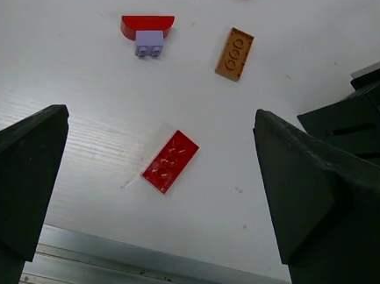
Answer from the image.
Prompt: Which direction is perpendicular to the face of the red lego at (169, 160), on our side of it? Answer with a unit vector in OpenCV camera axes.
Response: x=0.30, y=-0.05, z=-0.95

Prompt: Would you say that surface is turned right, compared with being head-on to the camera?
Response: Yes.

